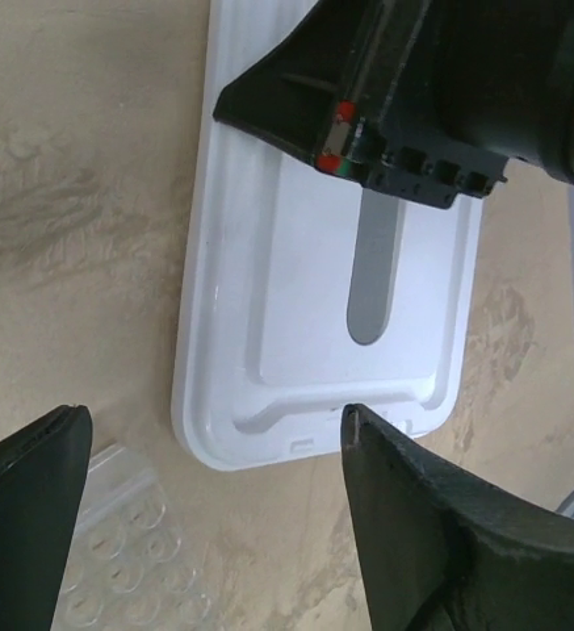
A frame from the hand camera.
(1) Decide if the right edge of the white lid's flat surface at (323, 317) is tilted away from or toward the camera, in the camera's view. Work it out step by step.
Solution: Normal (right, down, forward): [0.64, 0.12, -0.76]
Result: away
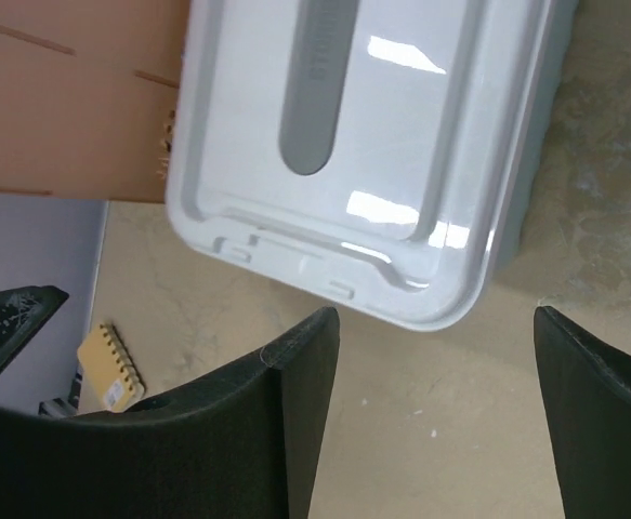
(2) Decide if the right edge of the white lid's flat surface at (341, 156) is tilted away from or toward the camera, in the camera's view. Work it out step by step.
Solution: Normal (right, down, forward): [-0.65, 0.07, -0.76]
Result: toward
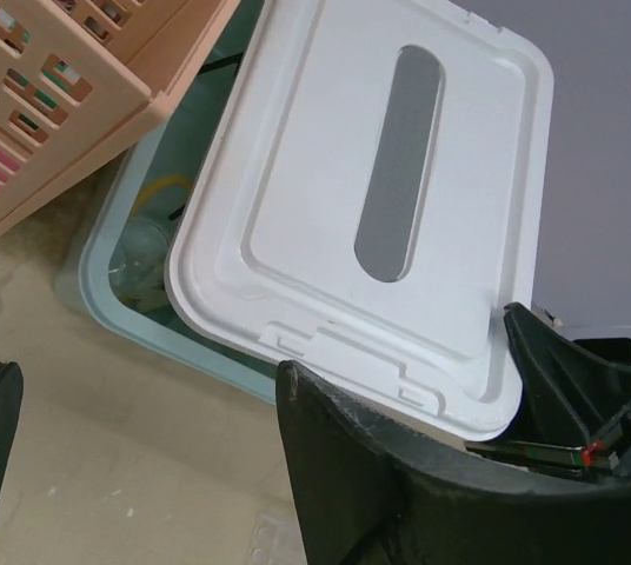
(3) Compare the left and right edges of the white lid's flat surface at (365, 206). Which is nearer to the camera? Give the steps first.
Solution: Normal (right, down, forward): [0.52, -0.19, -0.83]
Result: left
